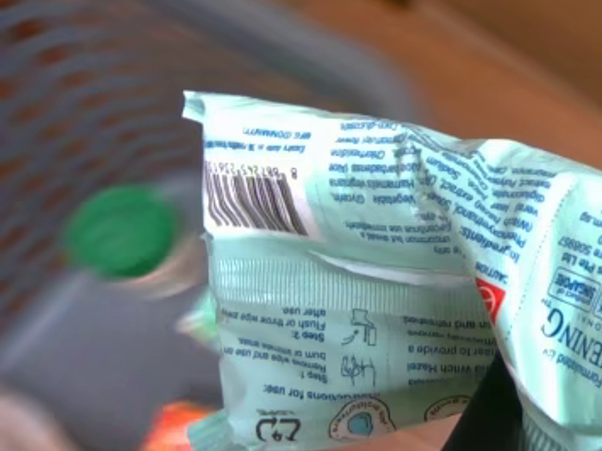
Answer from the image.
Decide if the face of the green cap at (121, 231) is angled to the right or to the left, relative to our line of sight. Left
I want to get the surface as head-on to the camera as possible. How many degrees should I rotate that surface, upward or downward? Turn it down by 20°
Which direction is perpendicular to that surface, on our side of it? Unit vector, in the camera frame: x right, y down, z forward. x=-0.18, y=-0.31, z=-0.93
